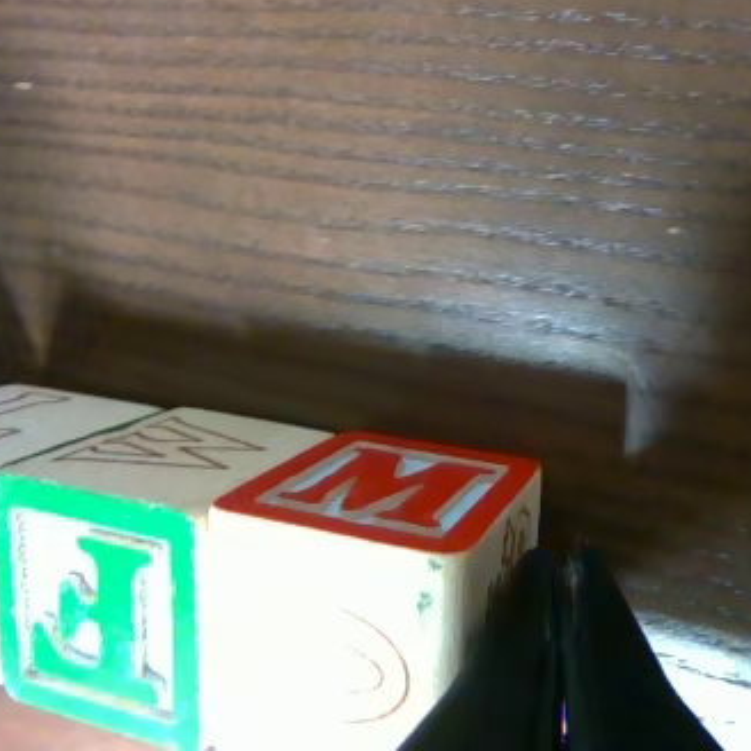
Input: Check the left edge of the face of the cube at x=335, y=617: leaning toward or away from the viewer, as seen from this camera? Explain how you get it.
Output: Normal (right, down, forward): x=-0.45, y=0.20, z=-0.87
Result: away from the viewer
